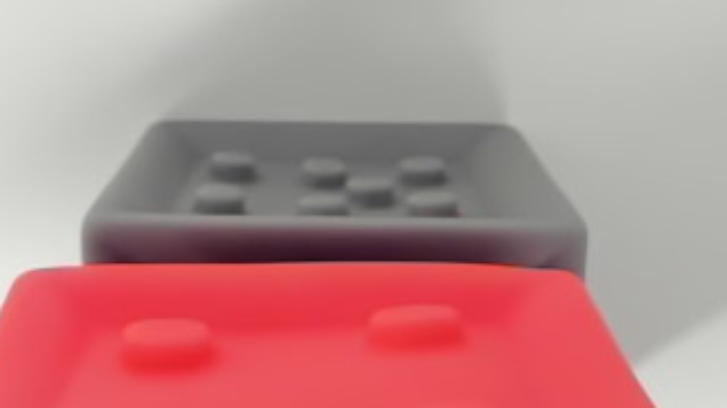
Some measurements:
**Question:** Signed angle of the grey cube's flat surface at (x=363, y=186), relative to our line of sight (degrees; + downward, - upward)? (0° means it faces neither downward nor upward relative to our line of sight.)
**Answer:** -76

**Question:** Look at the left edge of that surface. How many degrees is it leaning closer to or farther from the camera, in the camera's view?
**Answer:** farther by 4 deg

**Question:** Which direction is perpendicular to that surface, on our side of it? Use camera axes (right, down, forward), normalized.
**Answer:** x=-0.02, y=-0.97, z=-0.25

